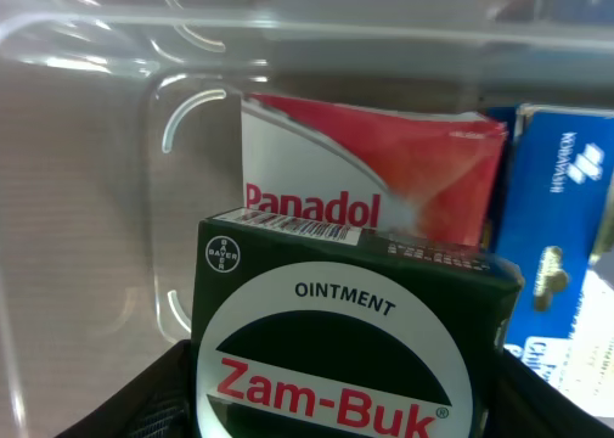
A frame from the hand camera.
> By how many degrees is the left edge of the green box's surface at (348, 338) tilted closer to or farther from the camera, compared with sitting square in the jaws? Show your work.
Normal (right, down, forward): (-0.19, 0.11, -0.98)
Line between the fingertips: (1.00, 0.01, -0.04)
Result: 9° farther
